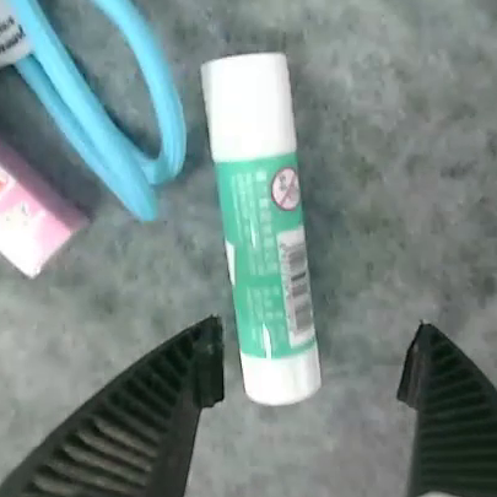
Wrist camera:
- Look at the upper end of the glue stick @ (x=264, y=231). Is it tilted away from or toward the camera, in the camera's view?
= Toward.
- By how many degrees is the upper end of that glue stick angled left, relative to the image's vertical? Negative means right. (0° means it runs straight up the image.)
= 8
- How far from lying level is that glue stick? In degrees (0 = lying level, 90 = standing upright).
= 0°.
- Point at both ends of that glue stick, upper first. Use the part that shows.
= (x=240, y=54) and (x=288, y=404)
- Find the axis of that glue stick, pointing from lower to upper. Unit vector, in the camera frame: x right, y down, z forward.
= [-0.14, -0.97, -0.18]
